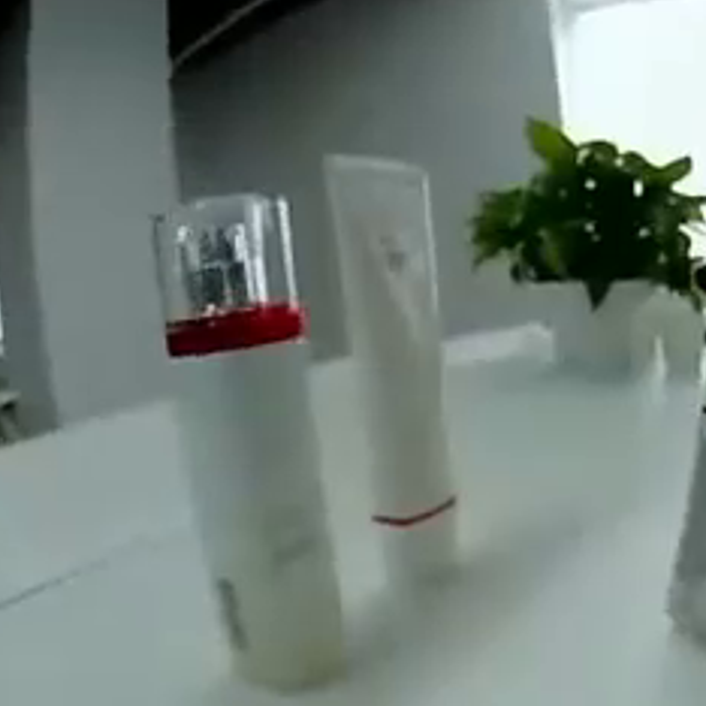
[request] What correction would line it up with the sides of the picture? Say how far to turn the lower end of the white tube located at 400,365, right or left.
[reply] Turn it 7° left.
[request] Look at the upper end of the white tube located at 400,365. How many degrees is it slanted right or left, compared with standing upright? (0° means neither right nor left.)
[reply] 2° left.
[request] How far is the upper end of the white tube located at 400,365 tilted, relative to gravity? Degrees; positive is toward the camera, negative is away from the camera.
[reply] -2
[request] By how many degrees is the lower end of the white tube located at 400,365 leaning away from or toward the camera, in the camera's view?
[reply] 5° away.
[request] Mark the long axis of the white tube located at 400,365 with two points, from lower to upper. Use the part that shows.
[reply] 427,582 and 373,149
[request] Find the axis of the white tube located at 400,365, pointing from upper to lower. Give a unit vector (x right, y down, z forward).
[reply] (0.14, 0.99, 0.05)
